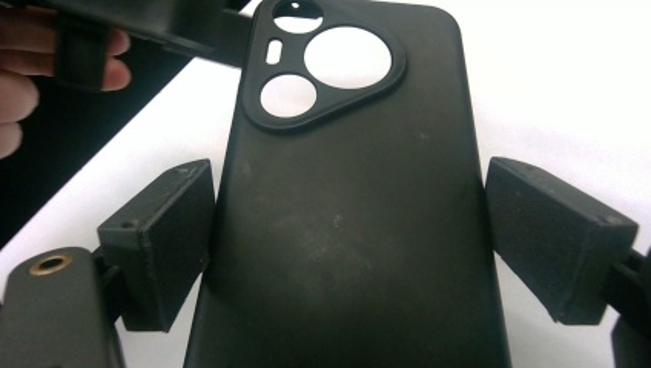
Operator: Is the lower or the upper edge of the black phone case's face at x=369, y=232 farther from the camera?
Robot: upper
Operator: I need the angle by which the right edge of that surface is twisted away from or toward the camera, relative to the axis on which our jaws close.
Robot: 0 deg
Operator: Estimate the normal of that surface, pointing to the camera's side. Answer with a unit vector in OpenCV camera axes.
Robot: [0.01, -0.43, -0.90]
